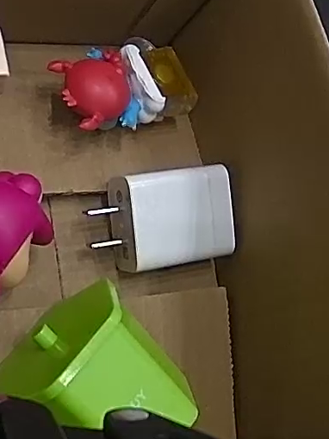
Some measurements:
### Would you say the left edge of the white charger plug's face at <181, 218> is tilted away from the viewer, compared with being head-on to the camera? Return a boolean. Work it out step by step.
Normal (right, down, forward): [0.48, -0.12, -0.87]
Result: false

